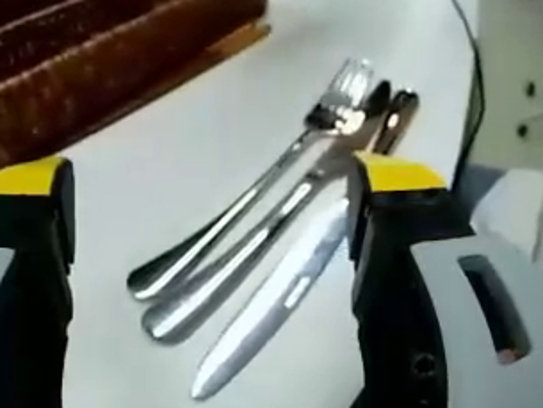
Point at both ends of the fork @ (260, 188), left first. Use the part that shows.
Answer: (133, 295) and (371, 64)
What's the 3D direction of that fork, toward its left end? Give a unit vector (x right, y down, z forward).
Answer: (-0.59, 0.64, -0.50)
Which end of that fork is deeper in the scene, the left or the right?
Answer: Right
